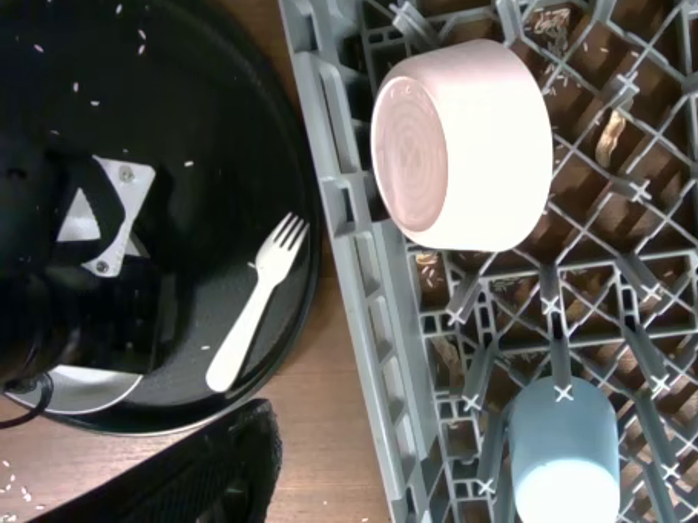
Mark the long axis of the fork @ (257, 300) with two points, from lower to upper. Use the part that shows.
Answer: (214, 391) and (297, 216)
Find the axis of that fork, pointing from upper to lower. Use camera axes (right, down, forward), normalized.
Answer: [-0.41, 0.83, 0.38]
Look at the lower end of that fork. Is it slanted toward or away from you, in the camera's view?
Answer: away
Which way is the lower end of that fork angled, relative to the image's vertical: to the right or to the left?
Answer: left
